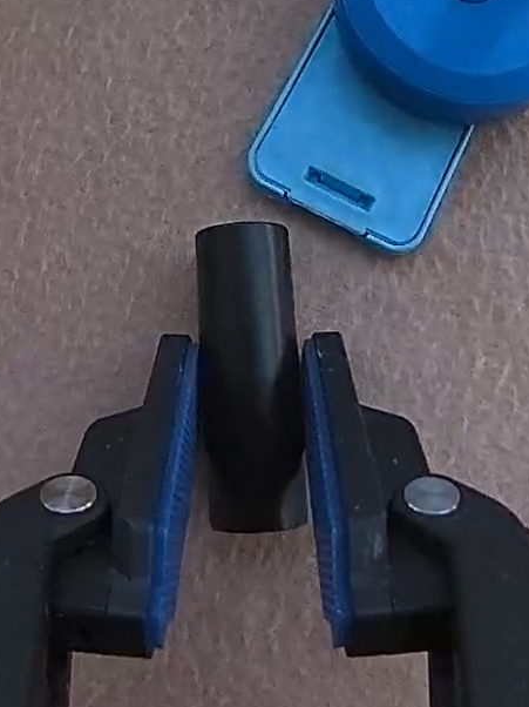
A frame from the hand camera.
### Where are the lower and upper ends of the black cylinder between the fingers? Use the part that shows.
(265, 533) and (237, 221)

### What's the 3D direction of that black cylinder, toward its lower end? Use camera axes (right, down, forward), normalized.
(0.09, 0.99, -0.04)

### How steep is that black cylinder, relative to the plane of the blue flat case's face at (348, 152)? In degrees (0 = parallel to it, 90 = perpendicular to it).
0°.

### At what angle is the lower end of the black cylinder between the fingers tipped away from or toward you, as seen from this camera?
1° toward.

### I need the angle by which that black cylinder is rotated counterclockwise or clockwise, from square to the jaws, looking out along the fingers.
6° CCW.

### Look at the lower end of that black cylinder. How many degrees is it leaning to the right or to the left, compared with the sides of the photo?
5° right.

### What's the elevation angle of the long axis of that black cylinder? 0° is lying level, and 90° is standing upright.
0°.

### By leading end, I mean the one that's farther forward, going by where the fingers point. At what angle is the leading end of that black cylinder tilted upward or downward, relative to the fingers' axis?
58° up.

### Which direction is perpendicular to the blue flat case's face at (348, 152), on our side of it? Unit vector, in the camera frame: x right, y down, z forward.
(-0.02, -0.03, -1.00)

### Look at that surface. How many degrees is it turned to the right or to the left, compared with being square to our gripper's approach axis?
3° left.

